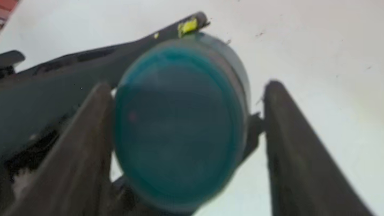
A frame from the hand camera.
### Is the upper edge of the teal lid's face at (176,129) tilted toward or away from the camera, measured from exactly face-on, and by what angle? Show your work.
Normal (right, down, forward): [-0.21, 0.28, -0.94]
Result: toward by 19 degrees

